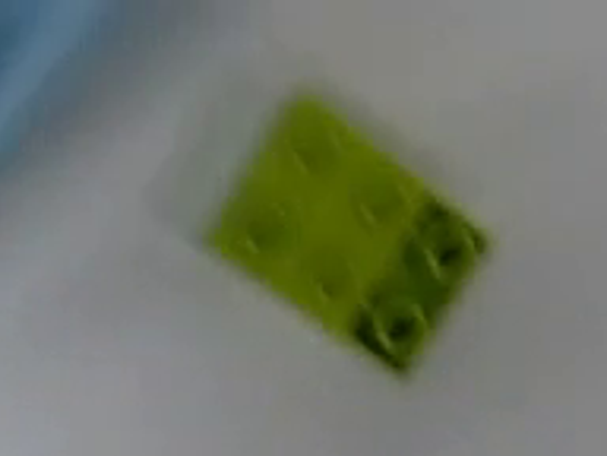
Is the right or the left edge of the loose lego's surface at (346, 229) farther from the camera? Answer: Right.
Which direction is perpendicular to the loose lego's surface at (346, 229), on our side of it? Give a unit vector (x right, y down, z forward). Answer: (0.21, -0.03, -0.98)
